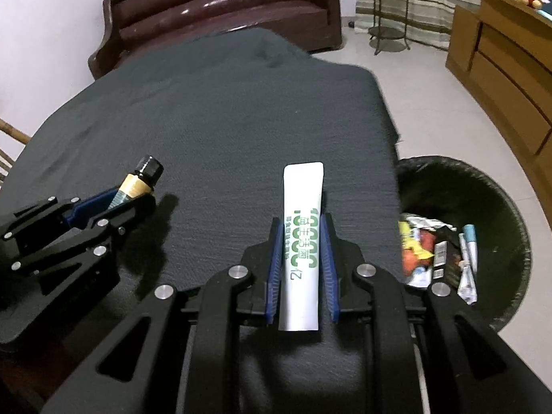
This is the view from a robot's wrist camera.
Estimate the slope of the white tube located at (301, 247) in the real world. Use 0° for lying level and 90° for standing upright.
7 degrees

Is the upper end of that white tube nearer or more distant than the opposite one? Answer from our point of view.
More distant

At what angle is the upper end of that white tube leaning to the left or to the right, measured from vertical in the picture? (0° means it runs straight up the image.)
2 degrees to the right

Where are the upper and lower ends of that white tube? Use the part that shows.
(304, 161) and (298, 332)

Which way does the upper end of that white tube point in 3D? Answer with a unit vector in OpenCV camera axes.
(0.09, -0.91, 0.42)

